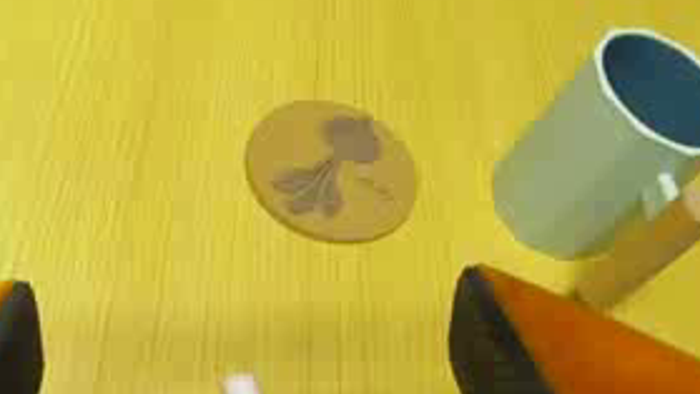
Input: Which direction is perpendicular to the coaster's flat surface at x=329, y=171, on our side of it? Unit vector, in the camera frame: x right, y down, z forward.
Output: (0.35, -0.47, -0.81)
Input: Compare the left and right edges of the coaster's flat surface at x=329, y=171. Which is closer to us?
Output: the left edge
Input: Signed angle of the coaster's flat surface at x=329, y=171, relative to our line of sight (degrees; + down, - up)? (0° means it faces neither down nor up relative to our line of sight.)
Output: -32
